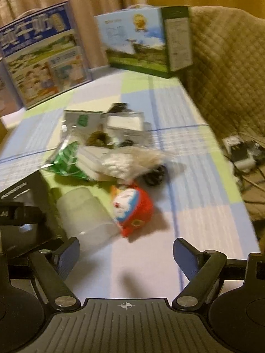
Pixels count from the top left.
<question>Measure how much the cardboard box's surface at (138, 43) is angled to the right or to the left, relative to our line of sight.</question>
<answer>48 degrees left</answer>
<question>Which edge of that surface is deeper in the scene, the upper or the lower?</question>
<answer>lower</answer>
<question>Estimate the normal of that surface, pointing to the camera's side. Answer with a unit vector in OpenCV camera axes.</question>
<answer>x=-0.74, y=0.58, z=-0.36</answer>
